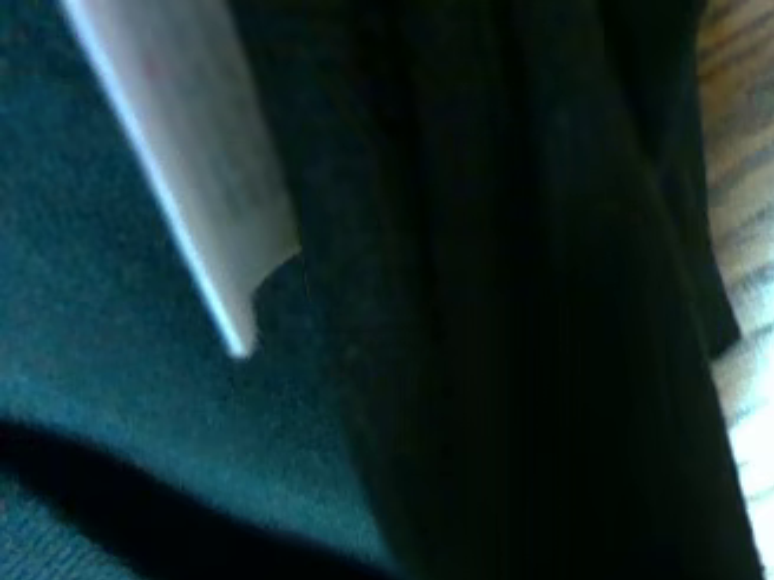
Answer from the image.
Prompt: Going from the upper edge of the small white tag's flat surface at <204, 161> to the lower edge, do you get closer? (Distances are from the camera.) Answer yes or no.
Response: No

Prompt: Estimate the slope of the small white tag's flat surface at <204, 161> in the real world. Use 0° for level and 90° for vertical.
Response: 11 deg

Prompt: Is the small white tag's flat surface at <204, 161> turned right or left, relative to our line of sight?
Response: Left

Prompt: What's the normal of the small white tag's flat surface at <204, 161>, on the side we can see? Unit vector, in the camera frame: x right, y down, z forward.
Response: (-0.22, 0.44, -0.87)

